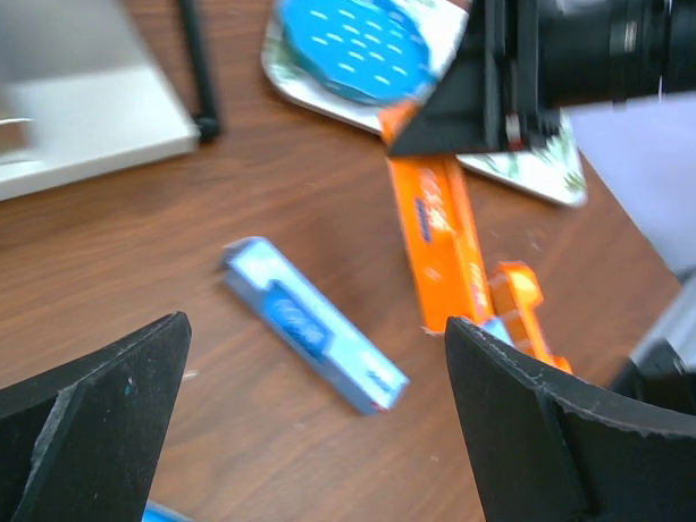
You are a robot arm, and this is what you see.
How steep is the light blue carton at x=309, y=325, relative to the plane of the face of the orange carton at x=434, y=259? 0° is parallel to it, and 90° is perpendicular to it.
18°.
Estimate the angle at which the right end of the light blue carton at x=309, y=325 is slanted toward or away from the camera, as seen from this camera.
3° away from the camera.
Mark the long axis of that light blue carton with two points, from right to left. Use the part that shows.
x=391, y=407 and x=229, y=245
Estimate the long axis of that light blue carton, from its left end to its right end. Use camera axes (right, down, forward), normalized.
(0.71, 0.70, 0.02)
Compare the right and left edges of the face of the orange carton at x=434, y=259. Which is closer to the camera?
The right edge.
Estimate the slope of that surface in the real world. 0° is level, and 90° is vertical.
66°.
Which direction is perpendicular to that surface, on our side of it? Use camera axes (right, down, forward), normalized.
(-0.54, 0.12, -0.84)
